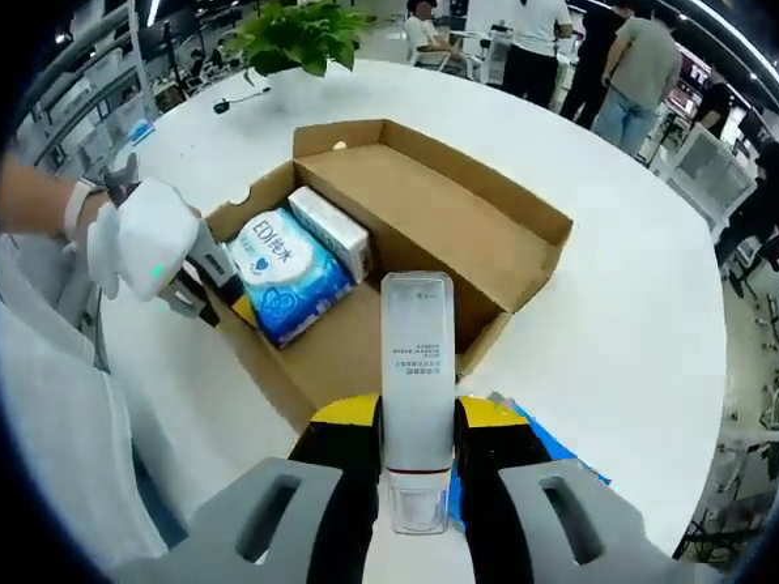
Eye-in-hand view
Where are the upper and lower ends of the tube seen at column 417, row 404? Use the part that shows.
column 413, row 271 and column 420, row 534
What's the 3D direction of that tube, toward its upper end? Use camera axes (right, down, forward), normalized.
x=-0.02, y=-0.99, z=0.14
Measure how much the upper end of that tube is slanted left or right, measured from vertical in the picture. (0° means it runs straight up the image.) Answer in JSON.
{"direction": "left", "degrees": 1}
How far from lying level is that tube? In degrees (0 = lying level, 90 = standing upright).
22 degrees
